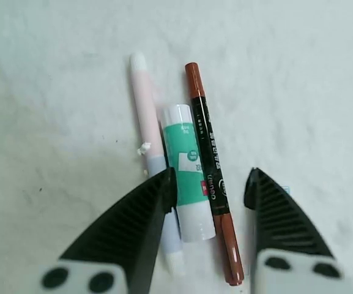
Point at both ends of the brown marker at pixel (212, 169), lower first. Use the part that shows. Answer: (237, 285) and (190, 62)
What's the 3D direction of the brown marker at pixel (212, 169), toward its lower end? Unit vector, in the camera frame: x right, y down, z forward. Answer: (0.18, 0.97, -0.19)
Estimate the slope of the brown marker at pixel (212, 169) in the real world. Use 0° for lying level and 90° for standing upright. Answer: 1 deg.
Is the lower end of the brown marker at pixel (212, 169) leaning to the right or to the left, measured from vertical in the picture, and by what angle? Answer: Right by 12 deg.
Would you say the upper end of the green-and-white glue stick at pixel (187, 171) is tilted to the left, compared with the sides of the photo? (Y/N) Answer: Y
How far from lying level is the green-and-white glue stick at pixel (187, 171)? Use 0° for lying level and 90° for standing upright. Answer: 3 deg.
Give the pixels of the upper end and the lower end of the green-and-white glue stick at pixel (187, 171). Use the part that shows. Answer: (175, 104) and (200, 240)
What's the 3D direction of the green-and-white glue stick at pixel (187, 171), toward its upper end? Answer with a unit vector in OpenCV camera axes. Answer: (-0.18, -0.97, 0.15)
